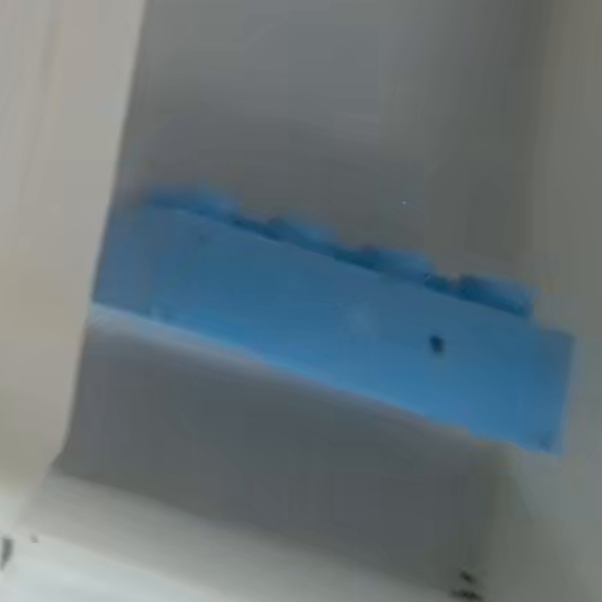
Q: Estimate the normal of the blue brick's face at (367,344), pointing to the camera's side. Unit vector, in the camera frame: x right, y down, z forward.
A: x=0.44, y=0.07, z=-0.89
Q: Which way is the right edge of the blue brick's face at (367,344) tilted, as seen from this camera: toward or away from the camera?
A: away from the camera
